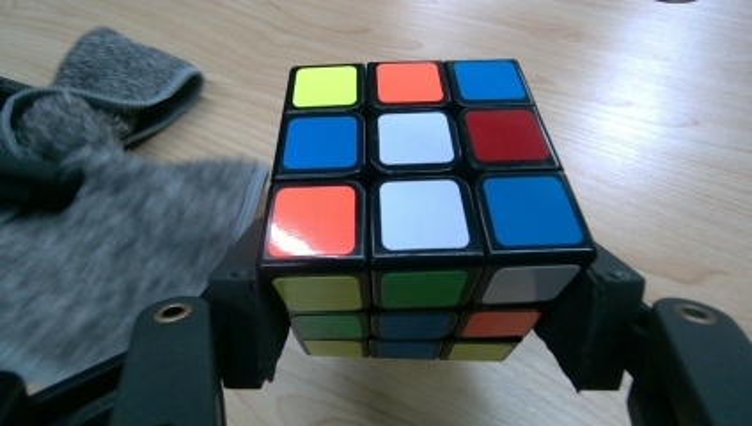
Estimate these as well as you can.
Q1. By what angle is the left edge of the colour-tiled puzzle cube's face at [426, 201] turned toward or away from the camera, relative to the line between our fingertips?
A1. 3 deg away

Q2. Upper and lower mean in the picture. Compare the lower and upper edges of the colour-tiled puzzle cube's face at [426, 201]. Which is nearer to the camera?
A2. lower

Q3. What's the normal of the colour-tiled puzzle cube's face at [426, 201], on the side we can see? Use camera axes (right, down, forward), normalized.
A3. (-0.04, -0.54, -0.84)

